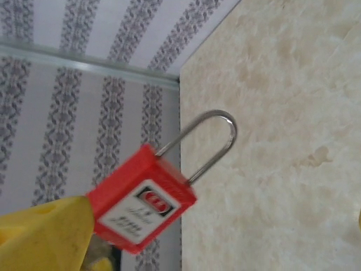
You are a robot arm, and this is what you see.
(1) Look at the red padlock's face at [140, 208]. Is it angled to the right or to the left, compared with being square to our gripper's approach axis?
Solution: Right
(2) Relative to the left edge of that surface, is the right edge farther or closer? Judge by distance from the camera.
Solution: Farther
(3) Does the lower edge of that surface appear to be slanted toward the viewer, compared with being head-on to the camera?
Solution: No
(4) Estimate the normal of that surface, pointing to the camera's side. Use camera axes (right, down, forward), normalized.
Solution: x=0.27, y=0.41, z=-0.87
